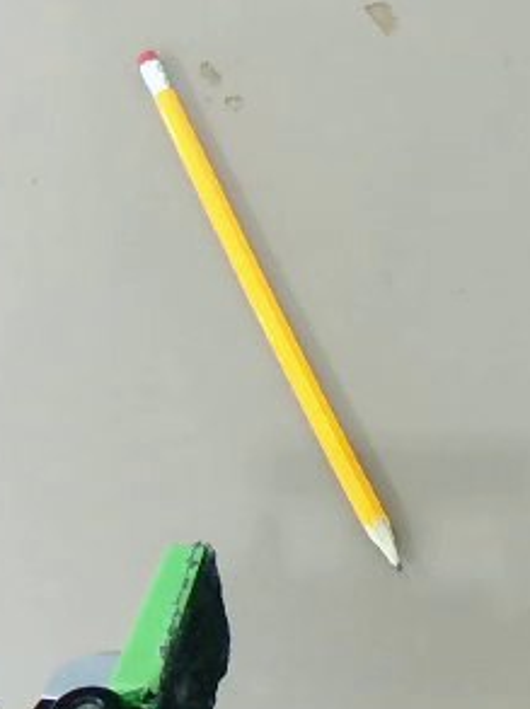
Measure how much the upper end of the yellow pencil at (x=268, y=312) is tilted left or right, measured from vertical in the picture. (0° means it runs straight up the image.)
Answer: left by 26 deg
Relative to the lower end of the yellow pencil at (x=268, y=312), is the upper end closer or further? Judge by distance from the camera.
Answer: further
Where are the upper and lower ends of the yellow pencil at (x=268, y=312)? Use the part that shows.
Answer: (x=145, y=52) and (x=399, y=567)
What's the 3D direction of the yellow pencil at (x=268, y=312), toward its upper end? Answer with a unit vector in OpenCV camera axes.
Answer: (-0.43, -0.88, 0.21)
